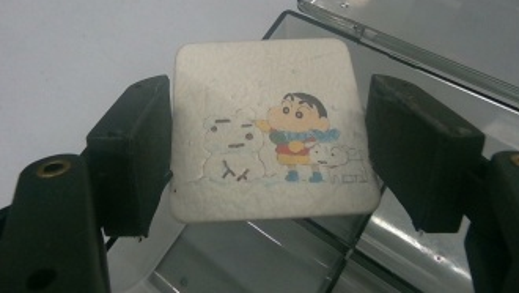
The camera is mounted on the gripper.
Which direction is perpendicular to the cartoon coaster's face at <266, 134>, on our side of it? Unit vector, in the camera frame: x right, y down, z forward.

(0.06, -0.30, -0.95)

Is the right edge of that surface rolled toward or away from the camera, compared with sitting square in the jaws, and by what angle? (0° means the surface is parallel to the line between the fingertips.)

1° away

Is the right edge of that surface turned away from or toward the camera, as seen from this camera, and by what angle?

5° away

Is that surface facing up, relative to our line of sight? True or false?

true

